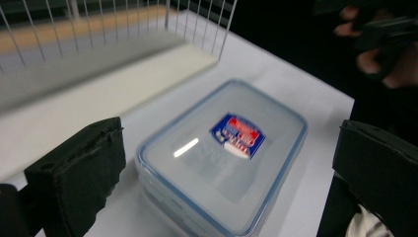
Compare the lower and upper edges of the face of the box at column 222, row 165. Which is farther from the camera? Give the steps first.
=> Normal (right, down, forward): (0.22, -0.67, -0.71)
Result: the upper edge
